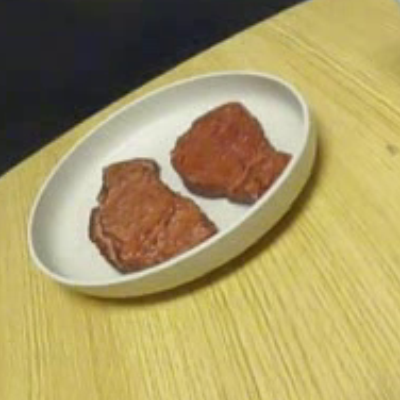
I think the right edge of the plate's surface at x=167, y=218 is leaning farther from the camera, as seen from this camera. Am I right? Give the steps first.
Normal (right, down, forward): [-0.48, -0.66, -0.58]
Result: Nope
